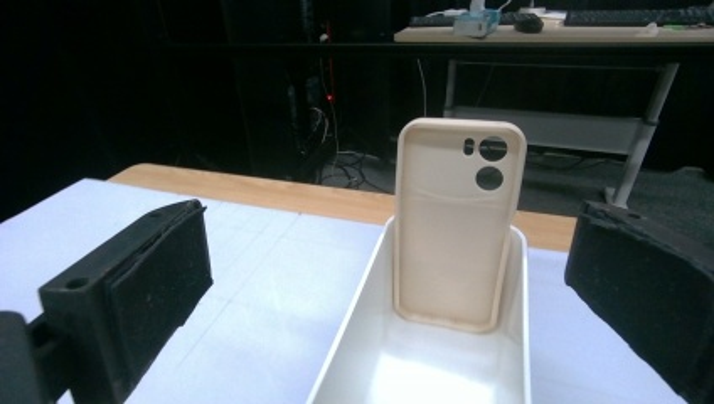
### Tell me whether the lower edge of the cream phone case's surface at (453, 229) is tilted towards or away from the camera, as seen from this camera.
Away from the camera.

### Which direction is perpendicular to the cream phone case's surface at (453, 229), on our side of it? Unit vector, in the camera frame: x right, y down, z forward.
(-0.30, 0.41, -0.86)

